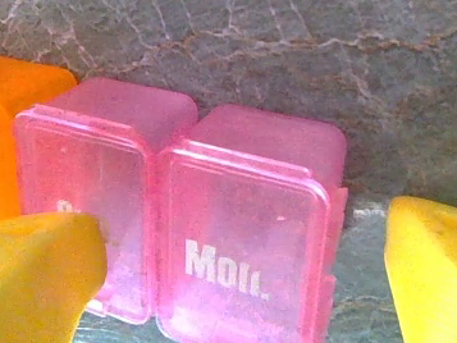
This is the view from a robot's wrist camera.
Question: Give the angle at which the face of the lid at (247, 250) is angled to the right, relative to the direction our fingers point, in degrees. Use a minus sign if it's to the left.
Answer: -19

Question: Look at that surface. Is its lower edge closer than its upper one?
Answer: Nope

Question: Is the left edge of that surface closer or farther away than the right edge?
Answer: Farther away

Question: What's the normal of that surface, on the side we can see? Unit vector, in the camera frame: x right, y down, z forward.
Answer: [-0.34, 0.52, -0.78]

